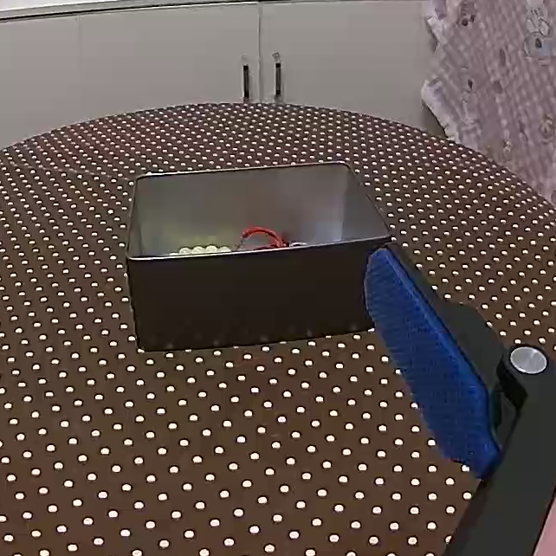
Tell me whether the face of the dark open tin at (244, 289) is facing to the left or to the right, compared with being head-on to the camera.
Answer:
to the right
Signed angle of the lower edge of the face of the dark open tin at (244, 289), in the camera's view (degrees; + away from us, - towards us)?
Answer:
39
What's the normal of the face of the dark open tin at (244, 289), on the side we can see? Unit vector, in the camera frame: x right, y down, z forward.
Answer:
(0.18, 0.61, -0.77)
